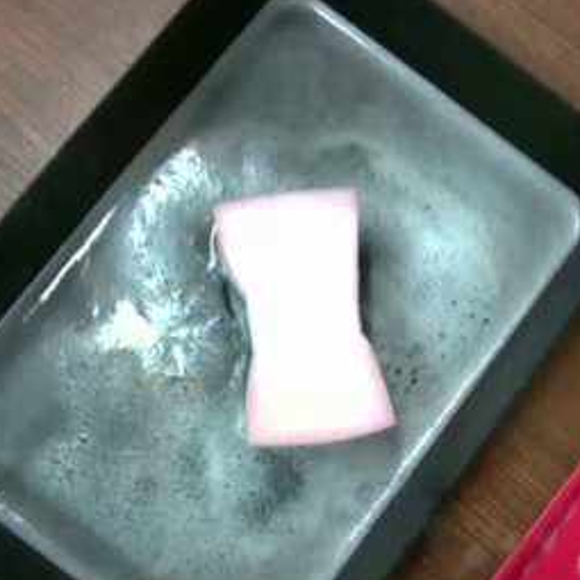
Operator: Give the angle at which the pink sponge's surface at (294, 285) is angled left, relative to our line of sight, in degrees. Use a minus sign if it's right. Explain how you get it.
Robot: Normal (right, down, forward): x=0.01, y=-0.14, z=-0.99
Result: -1
